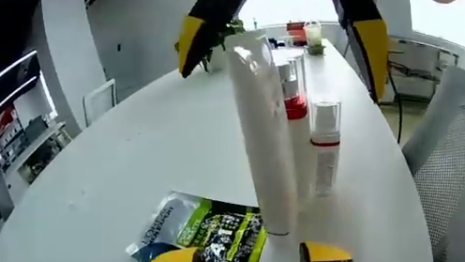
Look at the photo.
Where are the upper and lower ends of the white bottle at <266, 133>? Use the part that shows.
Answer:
<246, 32> and <282, 235>
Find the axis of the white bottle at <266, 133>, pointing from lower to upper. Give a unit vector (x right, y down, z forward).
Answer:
[-0.24, -0.85, -0.48]
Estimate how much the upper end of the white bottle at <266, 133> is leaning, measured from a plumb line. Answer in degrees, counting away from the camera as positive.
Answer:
0
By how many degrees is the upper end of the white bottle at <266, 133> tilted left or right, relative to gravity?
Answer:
Left by 1°.
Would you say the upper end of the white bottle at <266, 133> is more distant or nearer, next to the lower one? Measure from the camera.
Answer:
Nearer.
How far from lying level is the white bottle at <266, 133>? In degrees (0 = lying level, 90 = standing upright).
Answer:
89°.
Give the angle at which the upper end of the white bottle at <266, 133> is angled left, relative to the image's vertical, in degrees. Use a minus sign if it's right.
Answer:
10
